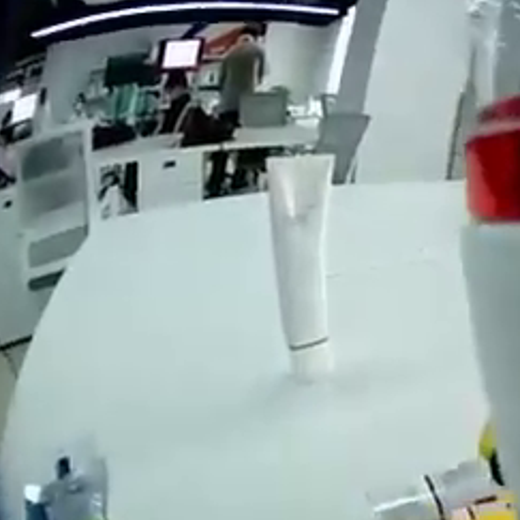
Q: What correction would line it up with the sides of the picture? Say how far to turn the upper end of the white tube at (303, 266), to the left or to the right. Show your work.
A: Ends: upper (310, 152); lower (311, 379)
Result: 0 deg.
